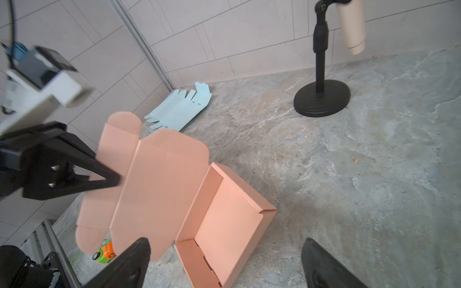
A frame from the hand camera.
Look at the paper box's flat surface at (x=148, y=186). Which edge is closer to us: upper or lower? Upper.
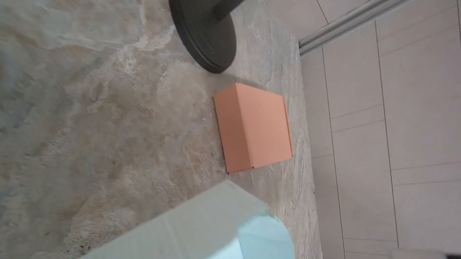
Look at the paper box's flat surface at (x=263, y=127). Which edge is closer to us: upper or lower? Lower.
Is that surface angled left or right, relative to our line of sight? Right.
